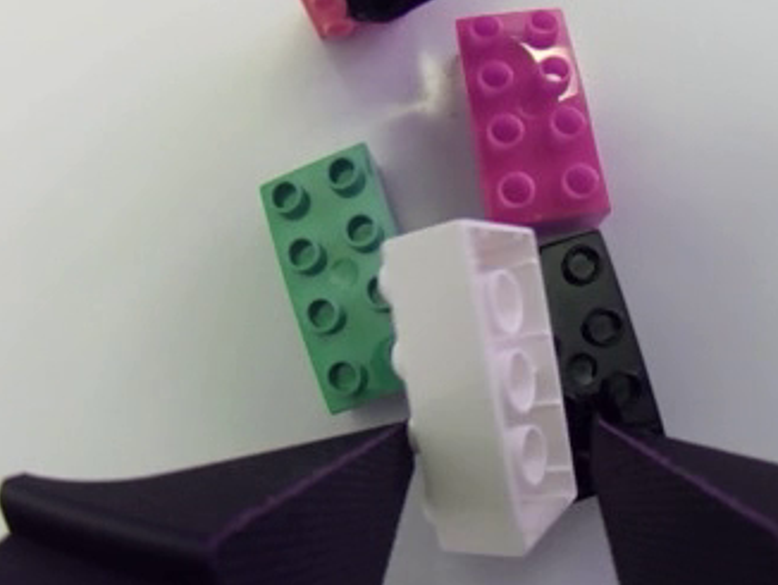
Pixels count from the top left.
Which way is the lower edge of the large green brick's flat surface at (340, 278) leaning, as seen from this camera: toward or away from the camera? Toward the camera.
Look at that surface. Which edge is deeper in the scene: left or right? The left edge.
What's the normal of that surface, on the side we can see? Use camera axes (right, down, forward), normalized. x=-0.19, y=-0.13, z=-0.97
